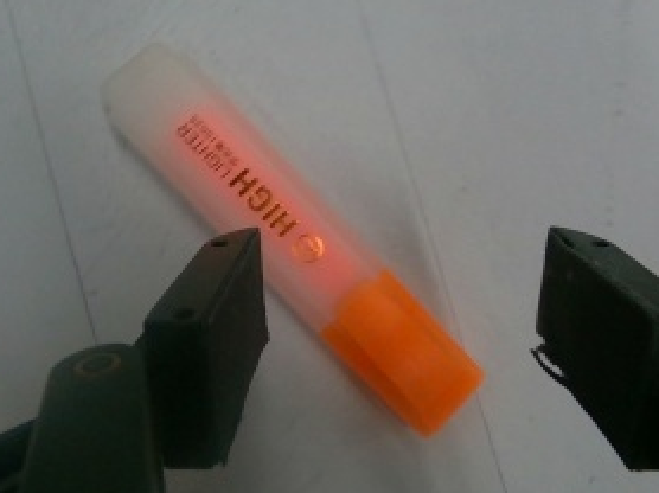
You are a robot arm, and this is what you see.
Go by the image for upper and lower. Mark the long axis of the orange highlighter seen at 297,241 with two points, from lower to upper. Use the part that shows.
456,410 and 128,61
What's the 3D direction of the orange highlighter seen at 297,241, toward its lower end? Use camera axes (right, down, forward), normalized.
[0.68, 0.73, 0.03]
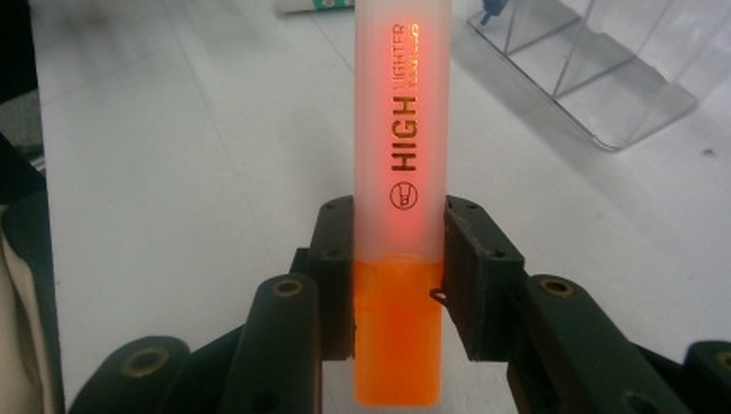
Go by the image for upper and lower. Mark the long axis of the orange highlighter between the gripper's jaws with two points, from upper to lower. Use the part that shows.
406,0 and 392,407
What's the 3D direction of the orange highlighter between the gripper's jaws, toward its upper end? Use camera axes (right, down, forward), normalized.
[0.03, -1.00, -0.06]
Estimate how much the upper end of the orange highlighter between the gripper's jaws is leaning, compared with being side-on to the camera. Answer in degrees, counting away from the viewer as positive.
-3
